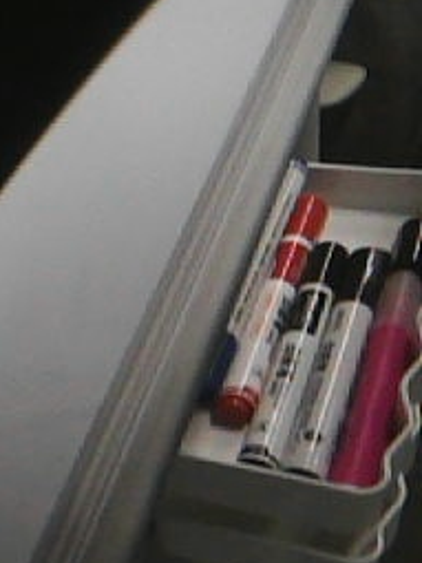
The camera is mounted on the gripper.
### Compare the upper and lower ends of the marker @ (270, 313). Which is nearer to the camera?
Lower

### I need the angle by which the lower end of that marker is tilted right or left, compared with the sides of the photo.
21 degrees left

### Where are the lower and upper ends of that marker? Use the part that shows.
(228, 427) and (314, 194)

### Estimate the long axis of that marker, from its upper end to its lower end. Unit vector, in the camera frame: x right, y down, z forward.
x=-0.24, y=0.64, z=-0.73

